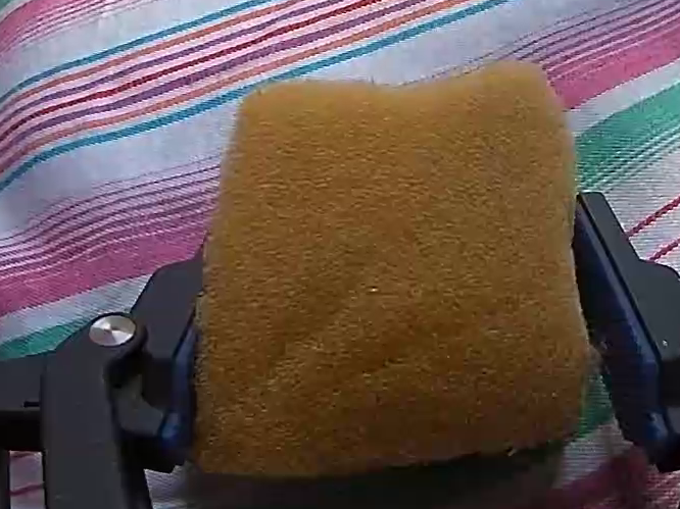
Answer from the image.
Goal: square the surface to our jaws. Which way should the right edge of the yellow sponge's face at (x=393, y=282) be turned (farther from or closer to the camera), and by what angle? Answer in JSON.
{"turn": "farther", "degrees": 1}
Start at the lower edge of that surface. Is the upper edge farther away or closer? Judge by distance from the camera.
Farther away.
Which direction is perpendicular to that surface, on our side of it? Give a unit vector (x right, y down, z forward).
(-0.11, -0.36, -0.93)
